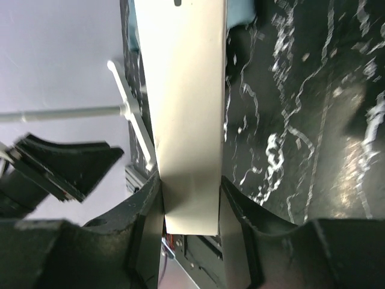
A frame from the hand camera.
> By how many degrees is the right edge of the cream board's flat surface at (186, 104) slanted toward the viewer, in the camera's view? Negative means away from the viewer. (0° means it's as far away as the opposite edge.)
5
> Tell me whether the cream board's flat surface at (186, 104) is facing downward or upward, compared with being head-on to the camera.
down
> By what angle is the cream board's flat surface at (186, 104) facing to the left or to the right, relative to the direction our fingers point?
left by 3 degrees
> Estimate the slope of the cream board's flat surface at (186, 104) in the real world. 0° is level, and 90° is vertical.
54 degrees
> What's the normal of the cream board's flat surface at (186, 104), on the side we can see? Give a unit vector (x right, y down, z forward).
(-0.06, 0.50, -0.87)
